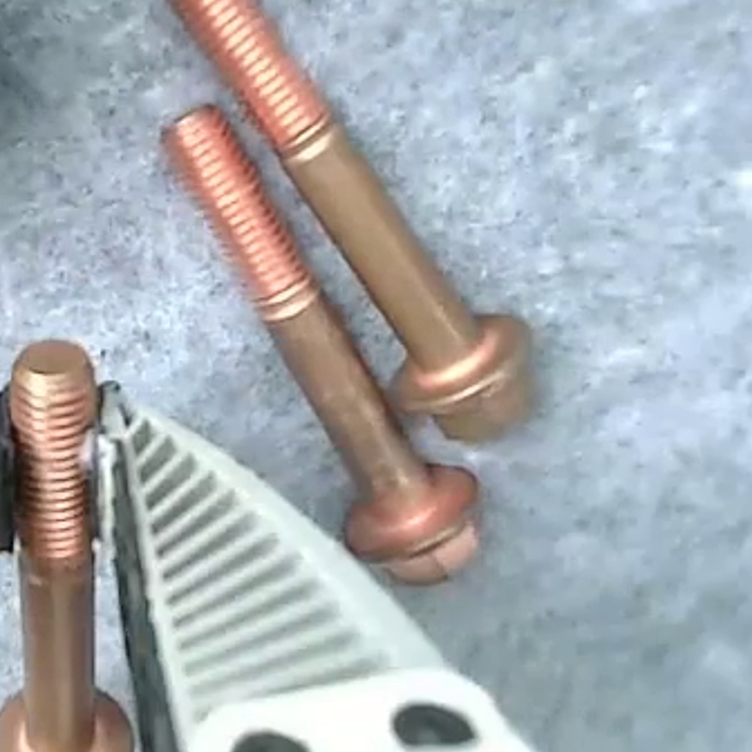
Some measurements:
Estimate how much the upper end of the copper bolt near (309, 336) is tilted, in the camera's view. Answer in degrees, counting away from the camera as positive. -24
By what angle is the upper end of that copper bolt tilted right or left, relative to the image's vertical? 30 deg left
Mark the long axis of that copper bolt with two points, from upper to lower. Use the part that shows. (184, 115) and (446, 576)
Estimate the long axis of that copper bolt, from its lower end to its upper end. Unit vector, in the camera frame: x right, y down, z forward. x=-0.42, y=-0.79, z=-0.44
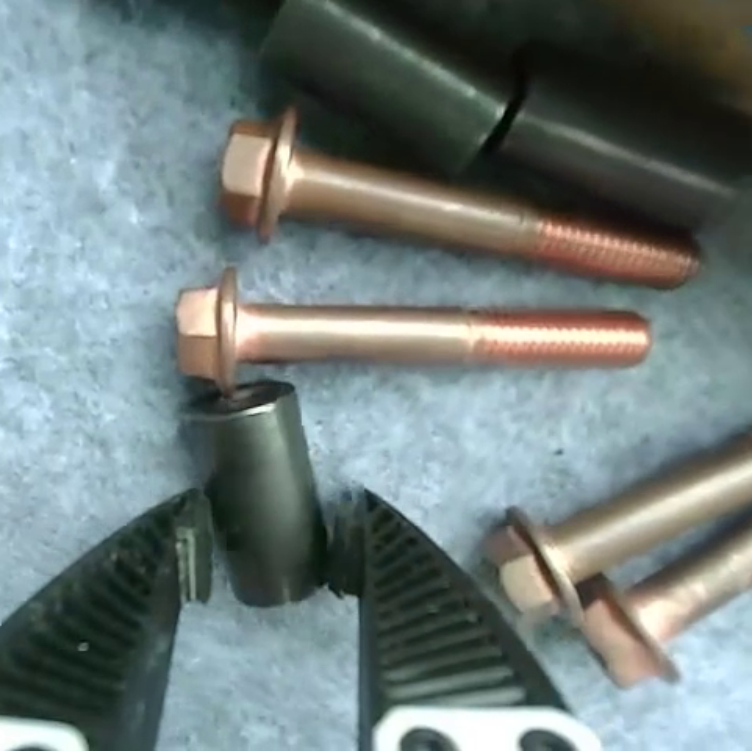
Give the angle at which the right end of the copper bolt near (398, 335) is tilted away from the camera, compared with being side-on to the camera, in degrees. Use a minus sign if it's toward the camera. 15
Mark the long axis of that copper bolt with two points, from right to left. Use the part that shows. (651, 343) and (175, 328)
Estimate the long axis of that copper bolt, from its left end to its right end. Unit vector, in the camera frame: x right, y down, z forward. x=0.98, y=0.03, z=0.21
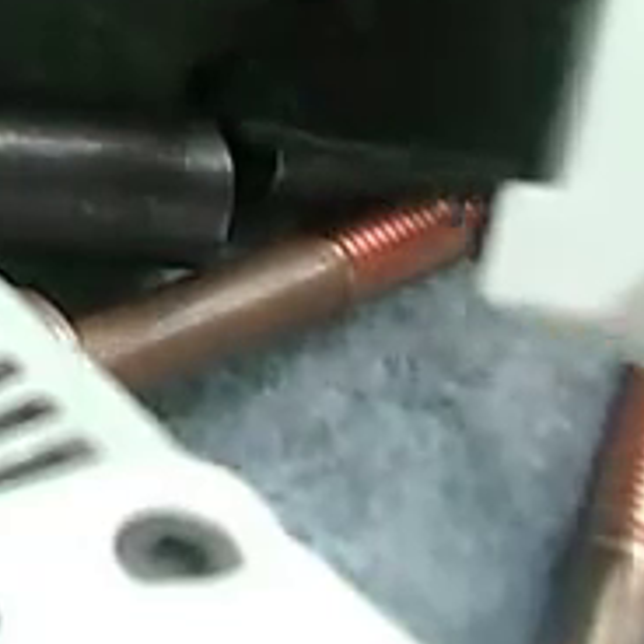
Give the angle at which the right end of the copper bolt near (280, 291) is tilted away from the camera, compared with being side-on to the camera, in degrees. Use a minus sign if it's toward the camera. 38
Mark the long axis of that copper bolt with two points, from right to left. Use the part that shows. (483, 213) and (88, 365)
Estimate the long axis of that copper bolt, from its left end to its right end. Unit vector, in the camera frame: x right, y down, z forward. x=0.72, y=-0.33, z=0.61
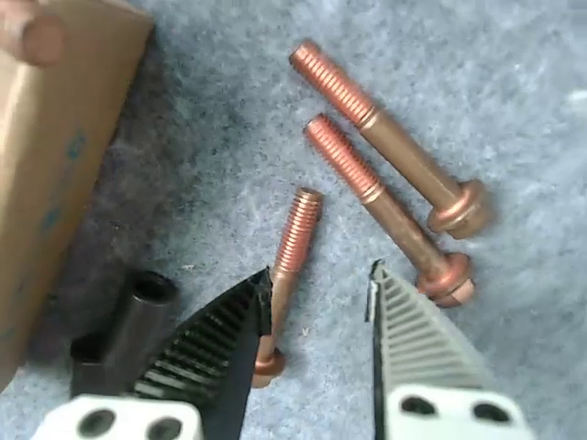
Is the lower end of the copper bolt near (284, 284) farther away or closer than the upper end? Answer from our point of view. farther away
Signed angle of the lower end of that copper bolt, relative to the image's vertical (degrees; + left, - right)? 13
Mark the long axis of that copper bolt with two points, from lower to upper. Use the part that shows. (261, 388) and (306, 188)
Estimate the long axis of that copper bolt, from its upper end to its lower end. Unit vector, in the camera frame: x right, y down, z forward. x=-0.20, y=0.90, z=0.38
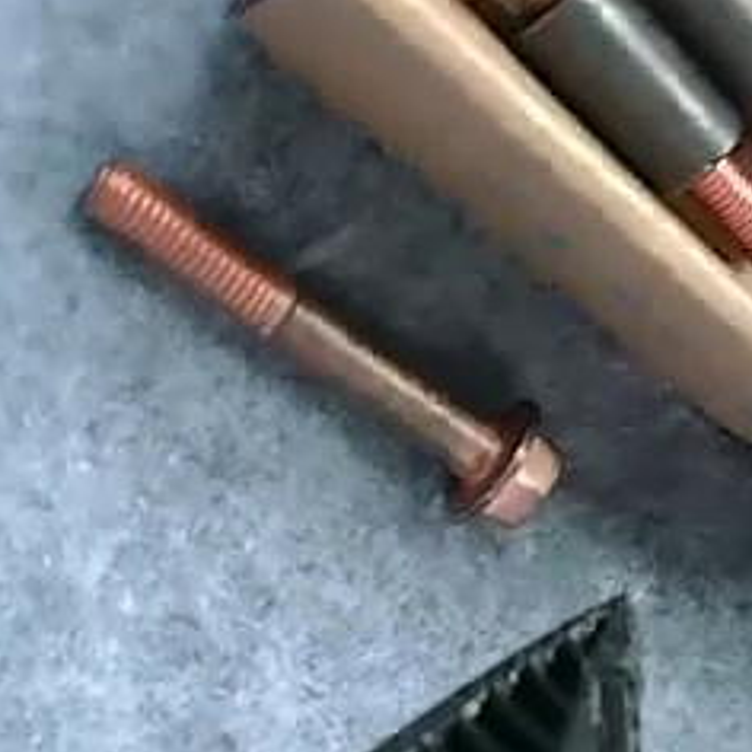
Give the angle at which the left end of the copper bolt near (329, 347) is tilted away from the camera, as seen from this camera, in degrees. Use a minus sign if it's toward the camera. -12
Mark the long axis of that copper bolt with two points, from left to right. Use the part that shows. (88, 183) and (548, 495)
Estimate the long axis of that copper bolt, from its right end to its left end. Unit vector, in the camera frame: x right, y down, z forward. x=-0.80, y=-0.56, z=-0.24
